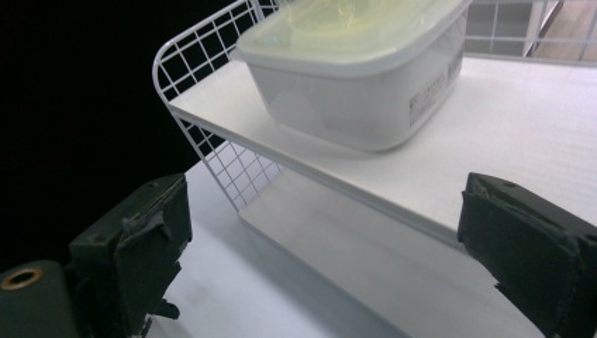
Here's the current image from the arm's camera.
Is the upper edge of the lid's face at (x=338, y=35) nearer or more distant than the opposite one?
More distant.
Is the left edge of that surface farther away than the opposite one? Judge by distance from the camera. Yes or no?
Yes.
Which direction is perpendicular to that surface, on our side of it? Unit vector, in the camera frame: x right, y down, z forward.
x=-0.27, y=-0.68, z=-0.68
